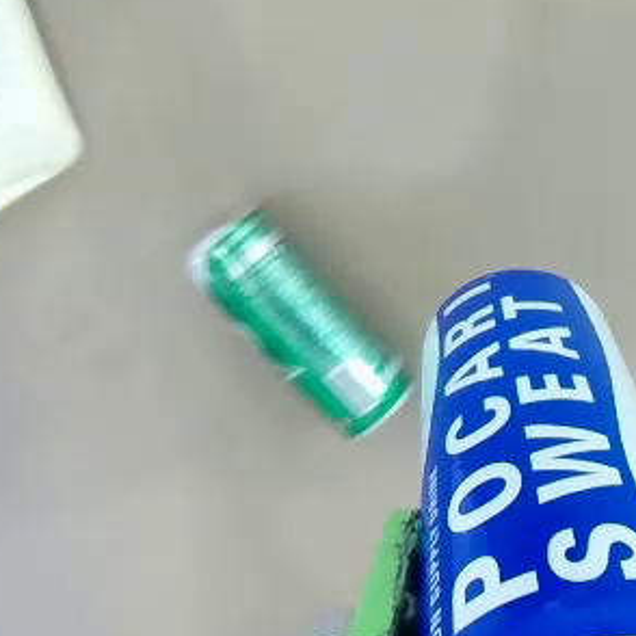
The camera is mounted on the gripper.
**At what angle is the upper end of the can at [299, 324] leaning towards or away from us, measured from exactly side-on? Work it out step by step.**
Ends: upper [215, 228]; lower [386, 418]
Axis, lower to upper (right, down, forward): [-0.66, -0.74, -0.13]
Result: towards by 7°

